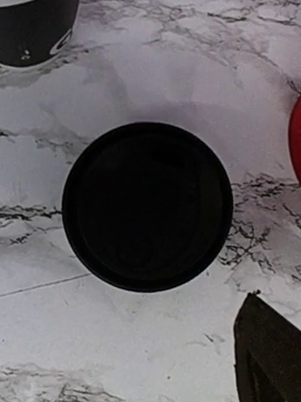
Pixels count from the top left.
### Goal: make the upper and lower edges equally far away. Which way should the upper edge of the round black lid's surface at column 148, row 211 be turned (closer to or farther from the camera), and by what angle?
turn it 3° farther from the camera

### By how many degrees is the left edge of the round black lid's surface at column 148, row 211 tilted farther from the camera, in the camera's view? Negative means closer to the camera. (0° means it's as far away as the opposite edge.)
-3

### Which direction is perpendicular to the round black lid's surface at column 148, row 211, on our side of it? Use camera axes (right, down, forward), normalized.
(0.06, 0.02, -1.00)

